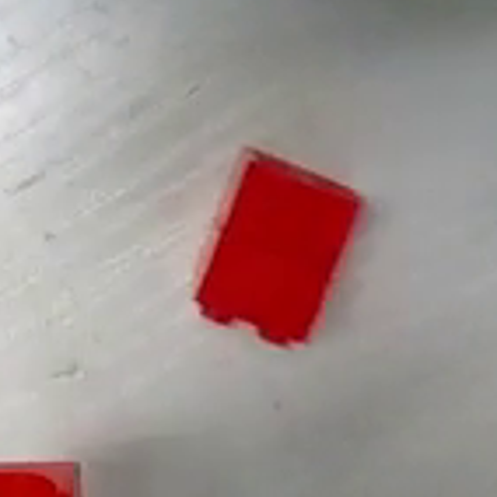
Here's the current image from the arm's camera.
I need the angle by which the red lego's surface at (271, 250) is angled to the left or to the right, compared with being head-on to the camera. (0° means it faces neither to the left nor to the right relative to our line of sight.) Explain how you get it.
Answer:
Normal (right, down, forward): (-0.04, 0.09, -0.99)
Result: to the left by 2 degrees
